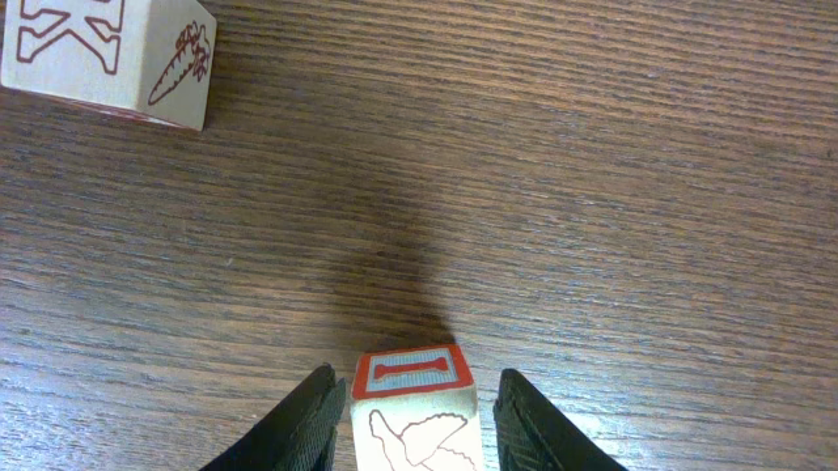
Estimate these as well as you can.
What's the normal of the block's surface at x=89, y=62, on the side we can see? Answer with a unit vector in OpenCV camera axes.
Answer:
(0.04, 0.15, -0.99)
